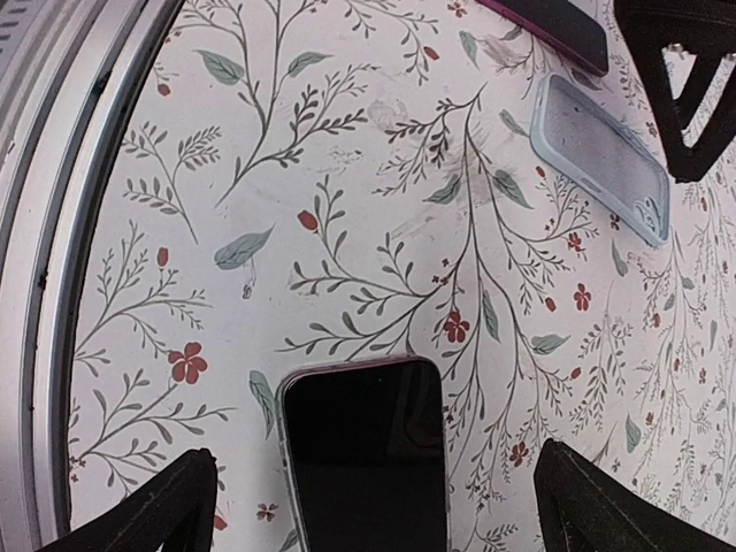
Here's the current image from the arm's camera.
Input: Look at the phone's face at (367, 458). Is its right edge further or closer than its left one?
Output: Further.
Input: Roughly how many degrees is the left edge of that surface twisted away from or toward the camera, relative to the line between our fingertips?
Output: 15° toward.
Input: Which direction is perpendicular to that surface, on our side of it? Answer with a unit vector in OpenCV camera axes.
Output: x=0.25, y=-0.04, z=-0.97
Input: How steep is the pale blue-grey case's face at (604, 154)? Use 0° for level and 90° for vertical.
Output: 2°.
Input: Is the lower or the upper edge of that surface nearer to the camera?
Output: Lower.
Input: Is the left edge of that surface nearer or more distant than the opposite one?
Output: Nearer.
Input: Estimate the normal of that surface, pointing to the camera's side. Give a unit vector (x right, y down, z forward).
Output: x=0.29, y=-0.14, z=-0.95
